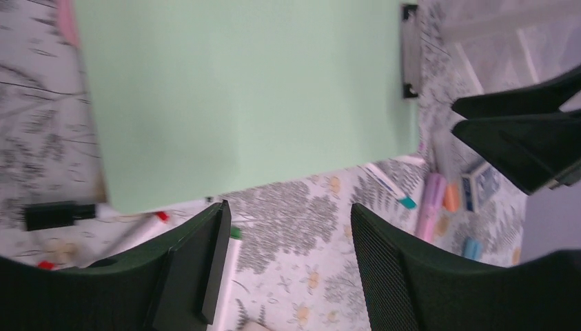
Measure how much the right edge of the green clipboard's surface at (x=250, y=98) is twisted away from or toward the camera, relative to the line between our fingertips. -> 34 deg away
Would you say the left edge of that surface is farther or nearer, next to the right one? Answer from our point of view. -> nearer
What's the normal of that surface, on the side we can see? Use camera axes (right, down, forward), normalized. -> x=0.56, y=0.11, z=-0.82
